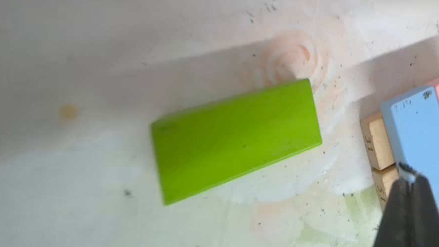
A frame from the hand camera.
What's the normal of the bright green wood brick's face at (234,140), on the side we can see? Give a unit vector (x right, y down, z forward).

(0.00, 0.10, -1.00)

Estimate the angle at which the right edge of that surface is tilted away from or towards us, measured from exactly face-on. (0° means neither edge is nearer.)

Away by 2 deg.

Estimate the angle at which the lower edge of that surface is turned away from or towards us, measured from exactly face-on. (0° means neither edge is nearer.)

Away by 8 deg.

